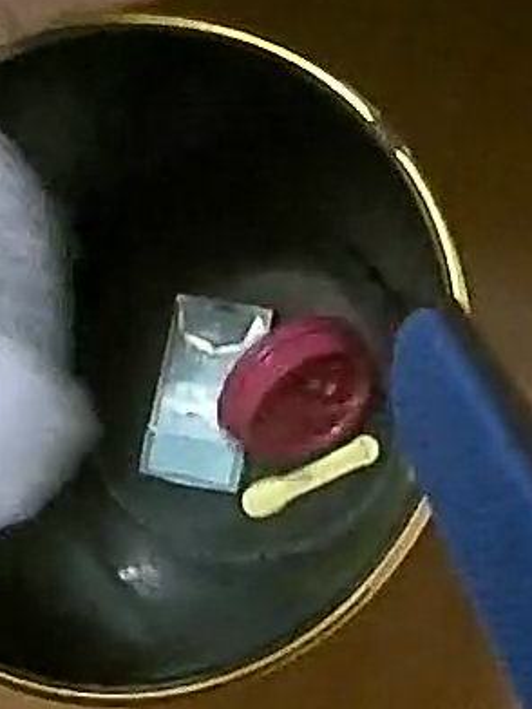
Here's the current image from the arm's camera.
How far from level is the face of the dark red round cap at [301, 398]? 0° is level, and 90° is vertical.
22°.

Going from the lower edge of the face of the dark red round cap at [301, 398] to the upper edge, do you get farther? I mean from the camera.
No.

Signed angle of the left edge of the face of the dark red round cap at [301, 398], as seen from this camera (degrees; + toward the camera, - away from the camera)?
9

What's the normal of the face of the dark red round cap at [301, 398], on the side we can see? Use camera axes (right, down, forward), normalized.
[0.12, 0.16, -0.98]

